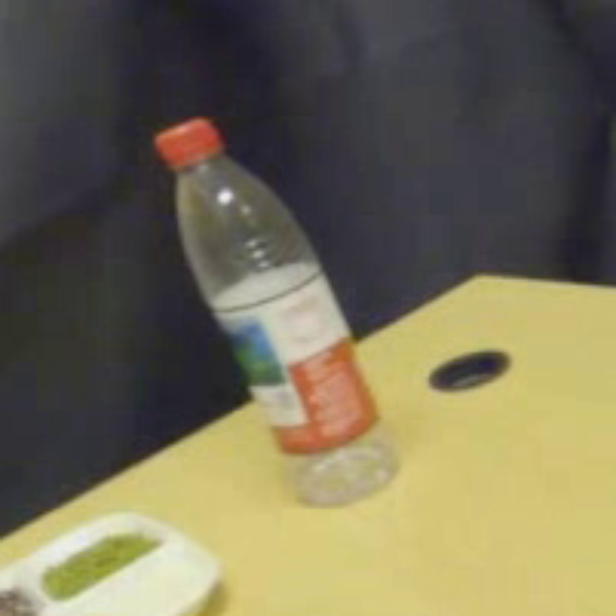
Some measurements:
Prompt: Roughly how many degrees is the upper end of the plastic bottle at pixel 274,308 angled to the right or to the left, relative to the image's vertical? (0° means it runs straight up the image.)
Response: left by 25°

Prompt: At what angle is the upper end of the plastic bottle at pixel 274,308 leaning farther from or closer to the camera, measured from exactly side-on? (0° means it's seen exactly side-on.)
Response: closer by 6°

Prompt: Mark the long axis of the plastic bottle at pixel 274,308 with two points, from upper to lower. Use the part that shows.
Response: 176,124 and 351,501

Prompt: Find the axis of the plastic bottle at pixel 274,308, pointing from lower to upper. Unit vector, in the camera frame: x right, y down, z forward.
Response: [-0.35, -0.93, -0.11]

